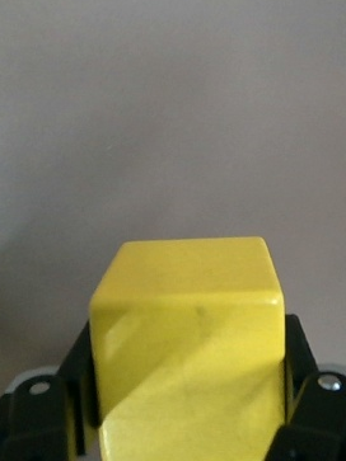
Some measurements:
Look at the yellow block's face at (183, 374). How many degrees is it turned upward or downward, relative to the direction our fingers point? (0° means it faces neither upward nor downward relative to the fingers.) 0 deg.
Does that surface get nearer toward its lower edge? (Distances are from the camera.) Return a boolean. False
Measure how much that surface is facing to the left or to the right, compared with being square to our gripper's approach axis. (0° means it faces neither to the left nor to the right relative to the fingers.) 0 deg.
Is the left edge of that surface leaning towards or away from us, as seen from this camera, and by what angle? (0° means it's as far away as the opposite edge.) Away by 5 deg.
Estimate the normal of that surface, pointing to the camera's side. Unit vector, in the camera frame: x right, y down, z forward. x=-0.10, y=0.25, z=-0.96
